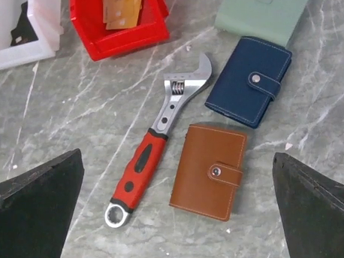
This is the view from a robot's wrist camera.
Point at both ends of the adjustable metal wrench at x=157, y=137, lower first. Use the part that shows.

x=111, y=227 and x=200, y=51

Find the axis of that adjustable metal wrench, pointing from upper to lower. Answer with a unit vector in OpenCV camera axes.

x=-0.44, y=0.89, z=-0.10

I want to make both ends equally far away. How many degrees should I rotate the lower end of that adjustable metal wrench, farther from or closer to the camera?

turn it 4 deg farther from the camera

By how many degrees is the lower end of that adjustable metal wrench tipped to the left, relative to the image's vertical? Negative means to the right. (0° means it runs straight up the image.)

27

